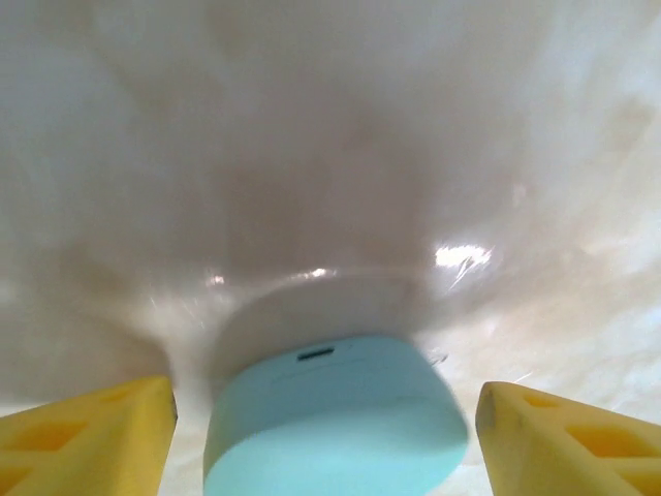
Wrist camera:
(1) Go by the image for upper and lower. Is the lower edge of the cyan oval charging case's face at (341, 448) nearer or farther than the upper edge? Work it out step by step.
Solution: Normal (right, down, forward): x=0.14, y=0.40, z=-0.91
Result: Farther
